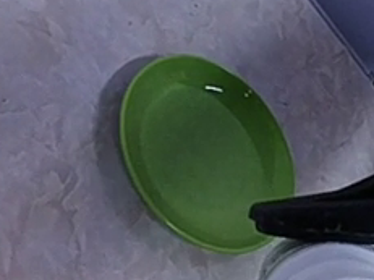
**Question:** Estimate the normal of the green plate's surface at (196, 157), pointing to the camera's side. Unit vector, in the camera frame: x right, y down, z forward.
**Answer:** [0.55, -0.39, -0.74]

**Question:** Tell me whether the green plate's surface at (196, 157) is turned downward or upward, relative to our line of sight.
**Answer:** upward

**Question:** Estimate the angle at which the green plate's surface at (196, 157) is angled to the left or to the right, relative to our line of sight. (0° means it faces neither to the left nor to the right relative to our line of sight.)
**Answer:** to the right by 37°

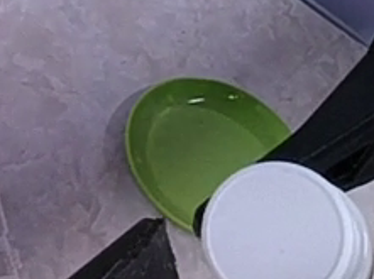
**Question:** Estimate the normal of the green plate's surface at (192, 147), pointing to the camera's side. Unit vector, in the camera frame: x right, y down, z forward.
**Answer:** [0.32, -0.53, -0.78]

